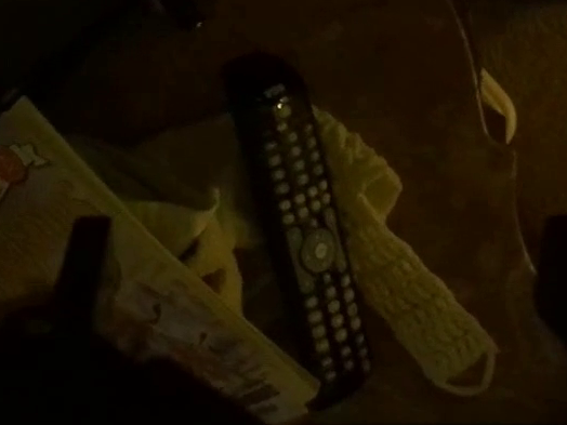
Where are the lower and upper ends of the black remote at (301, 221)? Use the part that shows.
(347, 401) and (258, 52)
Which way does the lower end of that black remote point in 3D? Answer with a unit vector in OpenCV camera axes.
[0.23, 0.92, 0.32]
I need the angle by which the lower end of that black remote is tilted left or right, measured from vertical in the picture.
14° right
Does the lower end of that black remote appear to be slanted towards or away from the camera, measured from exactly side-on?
away
